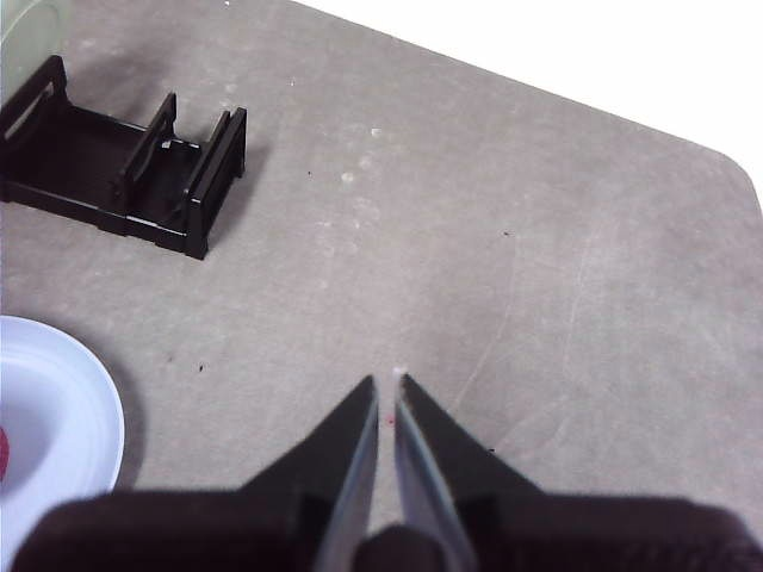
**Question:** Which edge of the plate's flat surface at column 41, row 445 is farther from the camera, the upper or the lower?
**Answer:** Upper

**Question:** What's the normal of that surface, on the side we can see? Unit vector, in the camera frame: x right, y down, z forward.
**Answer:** [0.24, -0.52, -0.82]

